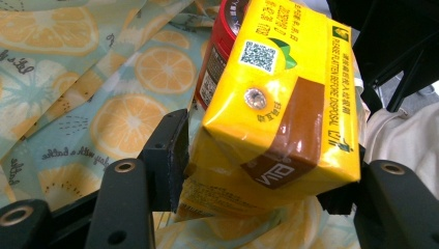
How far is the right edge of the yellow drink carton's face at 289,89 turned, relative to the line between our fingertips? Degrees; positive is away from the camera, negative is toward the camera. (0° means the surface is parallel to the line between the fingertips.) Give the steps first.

Normal (right, down, forward): (0.26, -0.43, -0.86)
Line between the fingertips: (1.00, 0.01, 0.00)
Result: 15

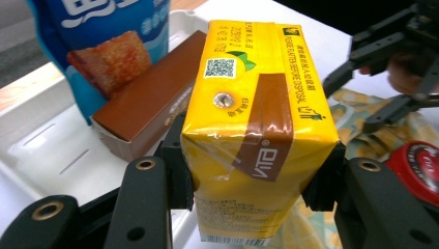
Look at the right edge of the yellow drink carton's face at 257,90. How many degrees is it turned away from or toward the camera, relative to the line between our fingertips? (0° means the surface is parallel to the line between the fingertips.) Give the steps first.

Normal (right, down, forward): (0.06, -0.60, -0.80)
Line between the fingertips: (1.00, 0.01, 0.00)
Result: Away by 3 deg.

